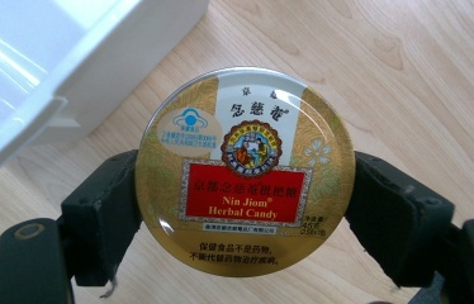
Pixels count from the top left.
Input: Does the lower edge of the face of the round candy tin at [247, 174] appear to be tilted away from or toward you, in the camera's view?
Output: away from me
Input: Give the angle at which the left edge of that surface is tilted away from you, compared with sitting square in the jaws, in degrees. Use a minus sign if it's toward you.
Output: -3
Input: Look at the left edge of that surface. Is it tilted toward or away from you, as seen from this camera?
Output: toward me
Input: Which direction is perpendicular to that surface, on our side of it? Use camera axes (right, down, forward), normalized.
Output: [0.12, 0.25, -0.96]
